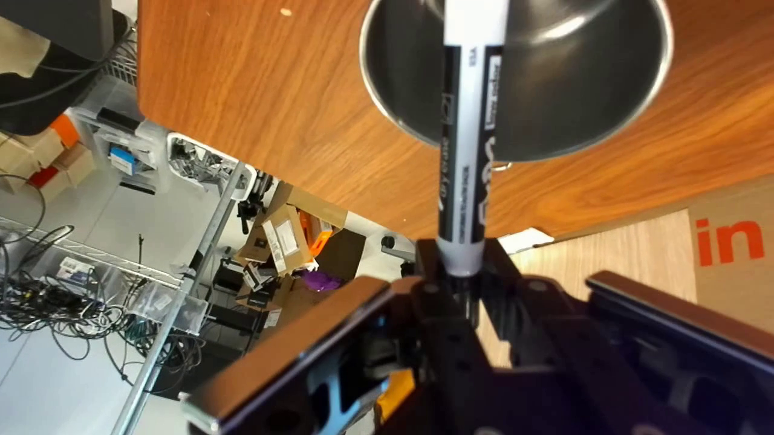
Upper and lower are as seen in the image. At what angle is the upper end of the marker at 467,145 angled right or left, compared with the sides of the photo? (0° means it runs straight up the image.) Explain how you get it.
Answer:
Ends: upper 478,0; lower 457,276
Result: Right by 4 degrees.
